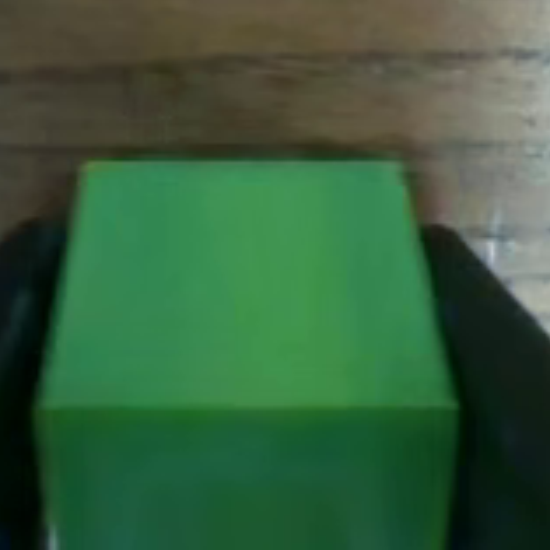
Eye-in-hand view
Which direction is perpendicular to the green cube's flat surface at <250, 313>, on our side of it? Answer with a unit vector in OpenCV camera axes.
[0.03, -0.69, -0.72]
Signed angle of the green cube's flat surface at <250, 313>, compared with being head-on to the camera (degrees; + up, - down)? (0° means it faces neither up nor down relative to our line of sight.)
42
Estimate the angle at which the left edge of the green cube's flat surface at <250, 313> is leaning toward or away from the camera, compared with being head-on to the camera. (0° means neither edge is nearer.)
toward by 2 deg
